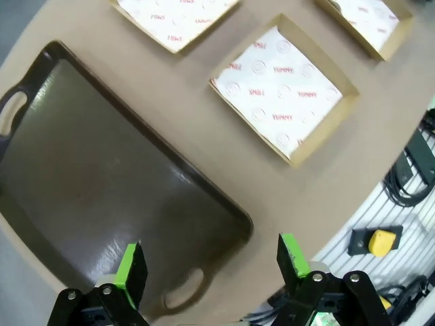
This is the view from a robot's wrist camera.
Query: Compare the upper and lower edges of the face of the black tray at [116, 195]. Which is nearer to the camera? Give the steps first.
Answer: Normal (right, down, forward): (-0.01, 0.11, -0.99)
Result: upper
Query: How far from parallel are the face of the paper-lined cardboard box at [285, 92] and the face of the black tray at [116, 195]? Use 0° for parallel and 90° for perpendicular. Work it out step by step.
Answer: Normal (right, down, forward): (0.02, 0.10, -0.99)
Other normal: (-0.01, 0.11, -0.99)
Result: 2 degrees
